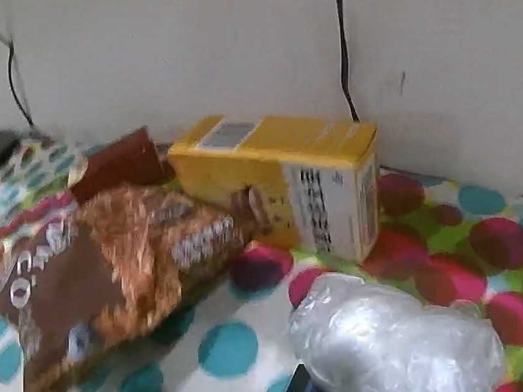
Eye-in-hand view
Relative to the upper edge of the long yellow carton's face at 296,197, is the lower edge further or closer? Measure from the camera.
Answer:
further
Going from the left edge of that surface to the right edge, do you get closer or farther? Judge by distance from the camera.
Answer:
closer
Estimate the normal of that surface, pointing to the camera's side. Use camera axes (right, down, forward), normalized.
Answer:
x=-0.47, y=0.61, z=-0.63
